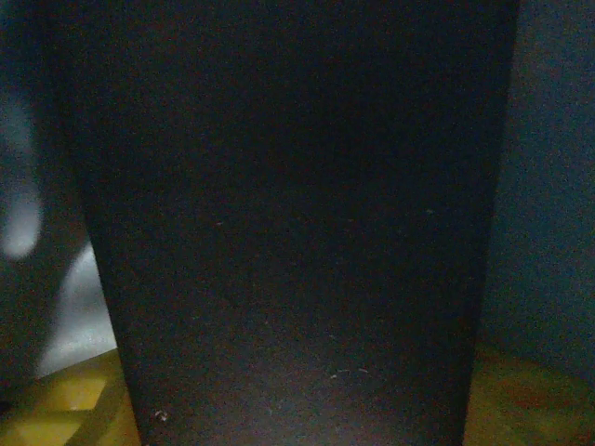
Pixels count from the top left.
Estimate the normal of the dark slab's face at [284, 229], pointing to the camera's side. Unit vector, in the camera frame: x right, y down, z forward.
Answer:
x=0.02, y=0.26, z=-0.96
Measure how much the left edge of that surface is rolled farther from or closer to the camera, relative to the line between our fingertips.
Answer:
closer to the camera by 2°
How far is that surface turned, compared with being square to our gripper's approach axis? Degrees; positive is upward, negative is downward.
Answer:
10
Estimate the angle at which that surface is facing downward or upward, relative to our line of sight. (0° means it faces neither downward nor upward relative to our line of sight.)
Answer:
downward by 16°
